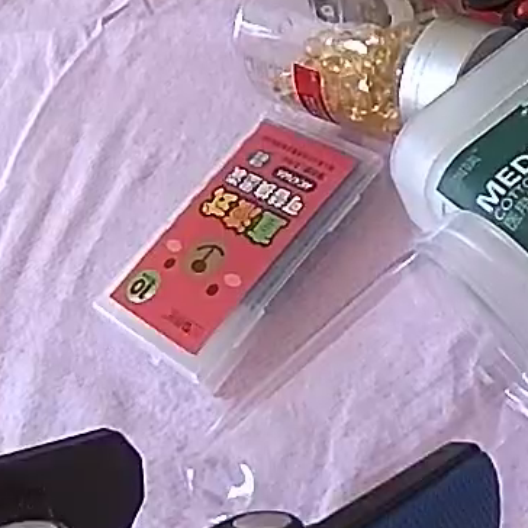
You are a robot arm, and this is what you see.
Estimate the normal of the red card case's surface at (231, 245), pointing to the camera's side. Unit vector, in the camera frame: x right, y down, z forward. [-0.39, -0.60, -0.70]
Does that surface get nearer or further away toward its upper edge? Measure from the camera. further away
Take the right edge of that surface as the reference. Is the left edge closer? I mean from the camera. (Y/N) N
